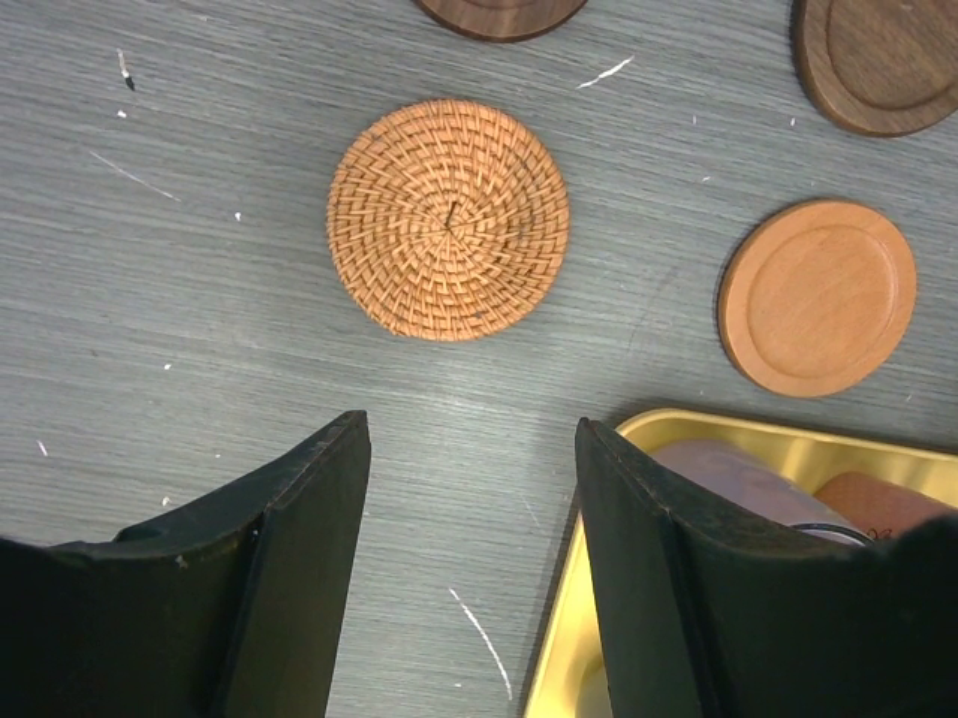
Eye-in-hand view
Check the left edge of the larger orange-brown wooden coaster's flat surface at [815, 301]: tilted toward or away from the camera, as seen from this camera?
Toward
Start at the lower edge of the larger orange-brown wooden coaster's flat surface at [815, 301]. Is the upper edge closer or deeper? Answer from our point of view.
Closer
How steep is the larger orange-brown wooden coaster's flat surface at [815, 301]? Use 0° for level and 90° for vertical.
0 deg
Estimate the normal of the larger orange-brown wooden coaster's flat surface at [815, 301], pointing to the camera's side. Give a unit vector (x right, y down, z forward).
(0.08, 0.26, -0.96)
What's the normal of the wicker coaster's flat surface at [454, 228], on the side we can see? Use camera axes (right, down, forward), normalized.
(0.05, 0.27, -0.96)
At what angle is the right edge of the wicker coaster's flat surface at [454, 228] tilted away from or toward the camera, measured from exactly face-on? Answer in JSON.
{"direction": "away", "degrees": 1}
